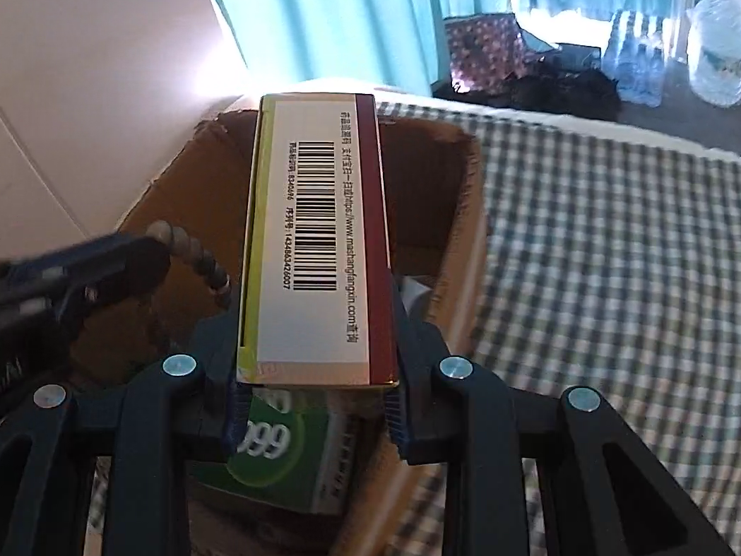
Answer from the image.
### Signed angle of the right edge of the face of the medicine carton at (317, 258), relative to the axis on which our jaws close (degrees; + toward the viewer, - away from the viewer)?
-2

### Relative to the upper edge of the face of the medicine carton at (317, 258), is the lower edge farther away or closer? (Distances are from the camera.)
Closer.

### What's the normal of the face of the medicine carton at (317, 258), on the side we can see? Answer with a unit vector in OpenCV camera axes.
(0.15, -0.31, -0.94)

